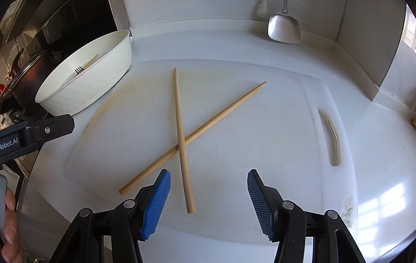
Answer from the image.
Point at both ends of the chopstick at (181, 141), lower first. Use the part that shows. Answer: (191, 213) and (175, 67)
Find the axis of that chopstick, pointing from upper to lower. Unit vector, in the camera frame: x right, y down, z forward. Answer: (0.19, 0.77, -0.61)
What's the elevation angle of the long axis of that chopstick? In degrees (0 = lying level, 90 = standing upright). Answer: 1°.
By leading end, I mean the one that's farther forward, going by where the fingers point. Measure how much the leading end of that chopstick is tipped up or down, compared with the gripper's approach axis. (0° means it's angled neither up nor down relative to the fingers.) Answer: Up by 39°.
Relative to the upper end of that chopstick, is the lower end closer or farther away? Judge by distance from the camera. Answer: Closer.
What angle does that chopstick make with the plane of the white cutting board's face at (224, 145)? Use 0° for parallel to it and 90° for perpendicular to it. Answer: 1°.
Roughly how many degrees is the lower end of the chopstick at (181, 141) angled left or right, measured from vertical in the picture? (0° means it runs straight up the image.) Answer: Right by 6°.
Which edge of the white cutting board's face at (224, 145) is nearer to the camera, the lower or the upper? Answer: Lower.
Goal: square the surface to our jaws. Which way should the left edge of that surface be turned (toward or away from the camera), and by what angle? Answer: Turn it toward the camera by 4°.
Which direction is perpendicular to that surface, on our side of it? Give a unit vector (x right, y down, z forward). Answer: (-0.06, -0.59, -0.80)
